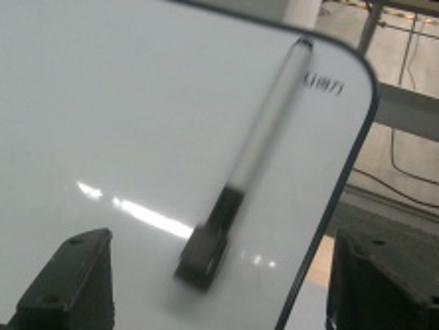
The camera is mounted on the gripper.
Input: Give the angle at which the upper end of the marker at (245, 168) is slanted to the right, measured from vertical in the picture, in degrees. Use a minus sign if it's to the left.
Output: 26
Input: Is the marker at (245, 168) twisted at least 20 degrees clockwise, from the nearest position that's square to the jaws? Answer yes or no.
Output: Yes
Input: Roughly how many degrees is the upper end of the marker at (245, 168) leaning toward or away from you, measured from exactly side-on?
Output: 20 degrees away
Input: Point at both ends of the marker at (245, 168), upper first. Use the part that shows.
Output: (307, 39) and (189, 283)
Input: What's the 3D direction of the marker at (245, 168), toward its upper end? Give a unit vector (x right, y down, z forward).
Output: (0.42, -0.86, 0.29)
